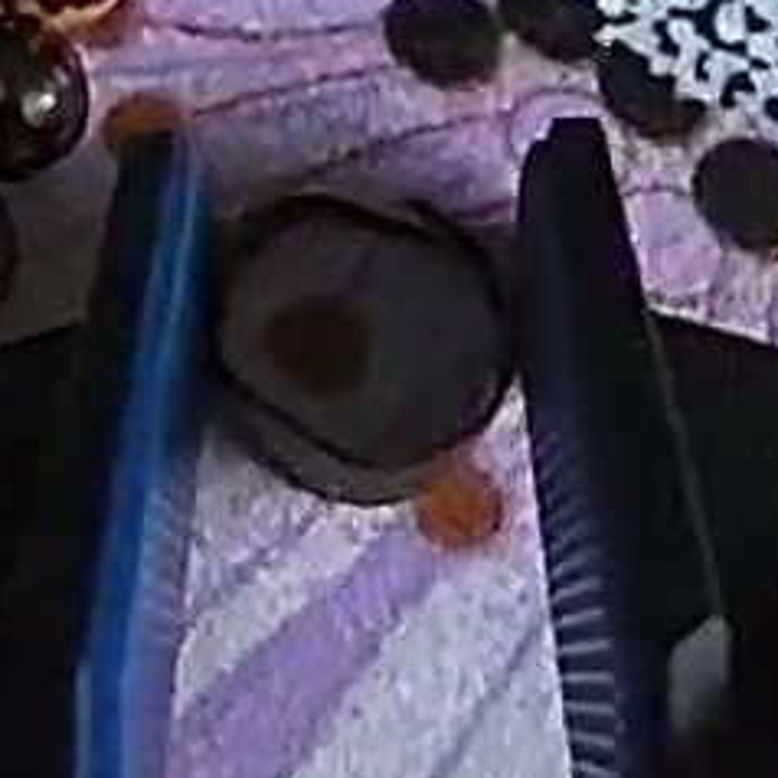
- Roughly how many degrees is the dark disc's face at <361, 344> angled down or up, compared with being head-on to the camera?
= 22° up
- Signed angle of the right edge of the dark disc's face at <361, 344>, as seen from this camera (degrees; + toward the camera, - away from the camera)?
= 2
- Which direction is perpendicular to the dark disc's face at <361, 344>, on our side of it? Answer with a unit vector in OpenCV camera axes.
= x=-0.03, y=-0.35, z=-0.94
